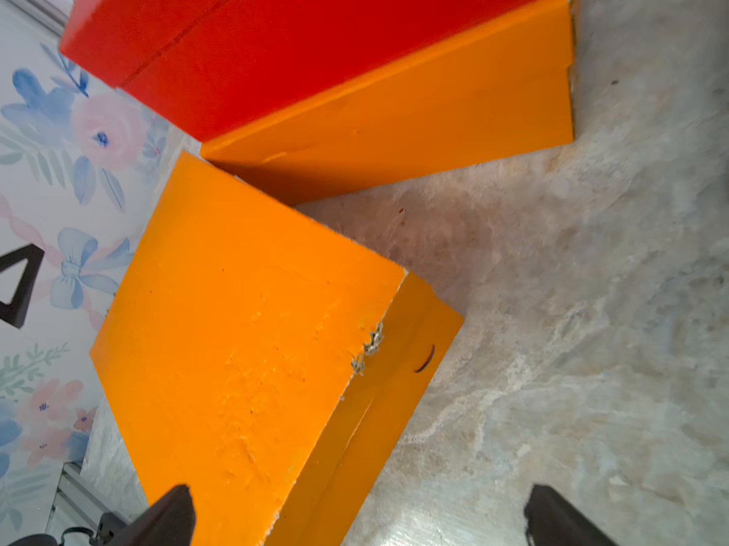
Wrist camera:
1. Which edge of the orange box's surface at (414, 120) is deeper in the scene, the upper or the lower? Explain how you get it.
Normal (right, down, forward): x=-0.13, y=0.96, z=-0.26
Result: the lower edge
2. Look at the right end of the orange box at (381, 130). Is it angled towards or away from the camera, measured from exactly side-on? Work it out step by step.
Ends: right (574, 73); left (211, 179)
Axis, left to right (right, down, forward): x=0.84, y=-0.03, z=-0.54
Result: towards the camera
